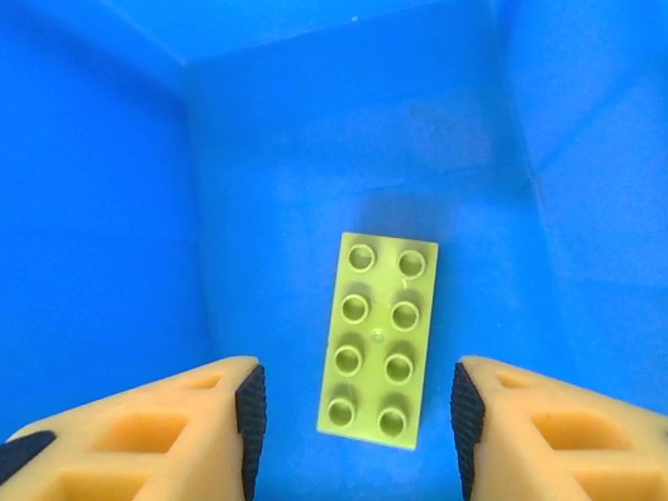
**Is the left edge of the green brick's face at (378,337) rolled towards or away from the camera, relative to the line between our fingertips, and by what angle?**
Away from the camera by 6 degrees.

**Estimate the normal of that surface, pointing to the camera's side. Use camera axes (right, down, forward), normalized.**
(-0.15, -0.01, -0.99)

